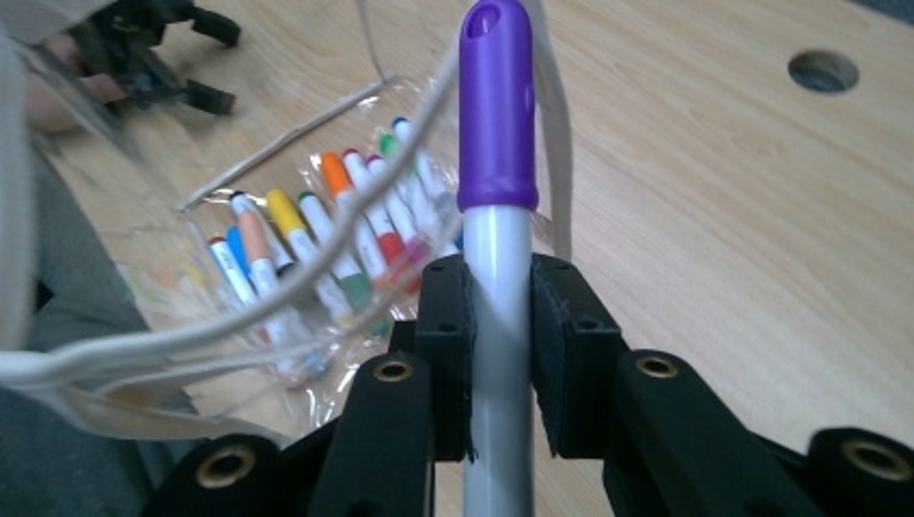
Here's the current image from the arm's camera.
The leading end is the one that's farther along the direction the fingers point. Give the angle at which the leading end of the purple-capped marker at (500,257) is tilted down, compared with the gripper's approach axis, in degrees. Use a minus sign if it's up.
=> -64
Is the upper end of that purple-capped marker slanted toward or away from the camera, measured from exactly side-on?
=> away
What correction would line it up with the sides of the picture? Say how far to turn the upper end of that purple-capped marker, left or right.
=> turn it right by 1 degree
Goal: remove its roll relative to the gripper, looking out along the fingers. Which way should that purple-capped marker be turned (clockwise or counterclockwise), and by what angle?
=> 0 degrees
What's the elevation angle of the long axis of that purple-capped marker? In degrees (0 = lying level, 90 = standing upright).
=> 19 degrees
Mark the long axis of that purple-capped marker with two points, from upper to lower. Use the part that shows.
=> (497,0) and (503,515)
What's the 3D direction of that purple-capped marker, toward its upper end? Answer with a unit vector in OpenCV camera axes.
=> x=0.00, y=-0.99, z=0.13
